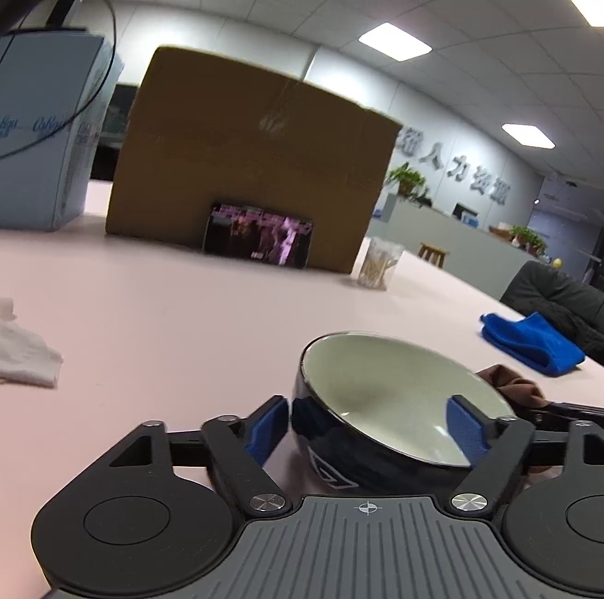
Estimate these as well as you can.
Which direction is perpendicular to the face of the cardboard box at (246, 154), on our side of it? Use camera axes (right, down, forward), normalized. x=0.30, y=0.38, z=-0.87
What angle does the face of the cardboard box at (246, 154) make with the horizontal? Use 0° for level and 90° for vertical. 90°
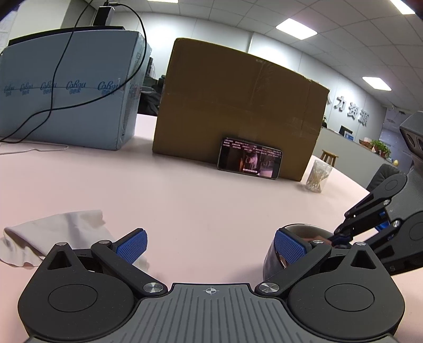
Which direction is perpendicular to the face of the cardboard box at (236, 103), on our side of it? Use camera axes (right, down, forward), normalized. x=0.12, y=0.36, z=-0.92
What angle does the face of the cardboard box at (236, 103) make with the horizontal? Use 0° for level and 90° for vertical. 90°
